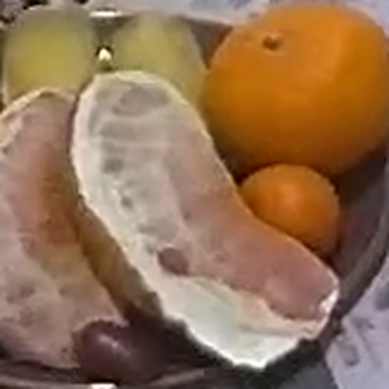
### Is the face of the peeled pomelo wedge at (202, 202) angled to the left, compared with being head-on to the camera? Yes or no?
No.

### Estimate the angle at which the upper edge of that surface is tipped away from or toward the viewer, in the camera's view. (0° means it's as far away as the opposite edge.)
Away from the viewer by 32°.

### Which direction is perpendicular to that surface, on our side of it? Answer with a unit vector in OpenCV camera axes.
(0.32, -0.51, -0.80)

